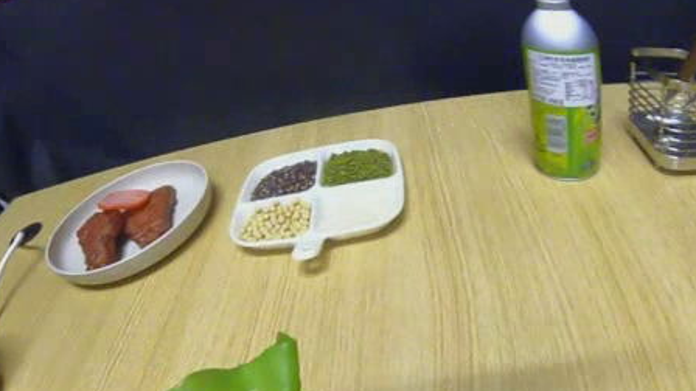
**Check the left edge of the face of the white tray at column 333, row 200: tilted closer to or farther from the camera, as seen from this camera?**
farther

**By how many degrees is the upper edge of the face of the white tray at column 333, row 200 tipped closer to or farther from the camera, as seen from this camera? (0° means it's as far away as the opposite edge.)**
55 deg farther

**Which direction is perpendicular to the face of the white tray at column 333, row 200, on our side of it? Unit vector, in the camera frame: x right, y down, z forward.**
x=-0.25, y=-0.80, z=-0.55

